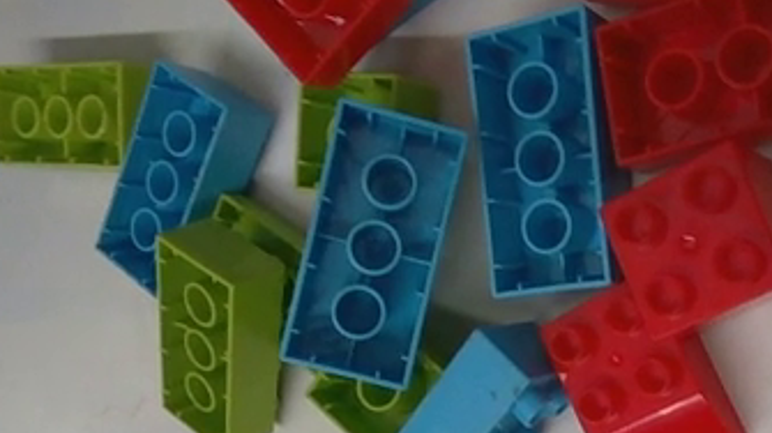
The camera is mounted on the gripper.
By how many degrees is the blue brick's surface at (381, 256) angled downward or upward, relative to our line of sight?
Upward by 5 degrees
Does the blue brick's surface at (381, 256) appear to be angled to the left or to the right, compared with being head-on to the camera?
To the left
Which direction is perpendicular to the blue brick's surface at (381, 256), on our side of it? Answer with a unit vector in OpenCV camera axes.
[-0.23, -0.13, -0.96]
